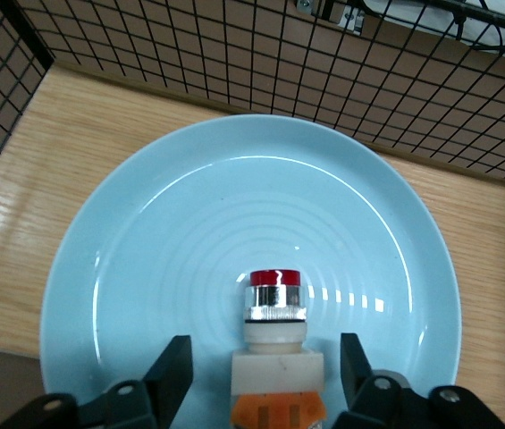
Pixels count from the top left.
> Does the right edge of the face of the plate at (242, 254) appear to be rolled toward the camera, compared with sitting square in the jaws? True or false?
False.
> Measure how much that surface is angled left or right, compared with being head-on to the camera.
Right by 3°.
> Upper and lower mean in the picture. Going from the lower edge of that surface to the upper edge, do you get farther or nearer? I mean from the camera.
Farther.
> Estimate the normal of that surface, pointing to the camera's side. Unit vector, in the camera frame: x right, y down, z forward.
[0.08, -0.27, -0.96]
